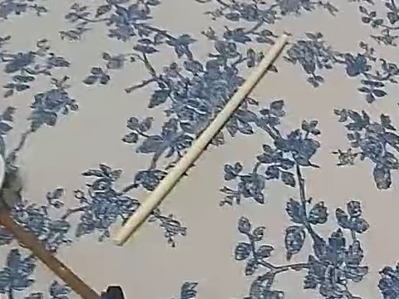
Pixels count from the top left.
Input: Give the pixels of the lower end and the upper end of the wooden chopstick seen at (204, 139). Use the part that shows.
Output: (115, 243) and (288, 34)
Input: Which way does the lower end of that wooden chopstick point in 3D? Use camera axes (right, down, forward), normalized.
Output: [-0.51, 0.61, -0.61]
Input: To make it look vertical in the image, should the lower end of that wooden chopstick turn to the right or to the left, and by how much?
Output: Turn it 40 deg right
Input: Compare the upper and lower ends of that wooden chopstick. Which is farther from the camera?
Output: Upper
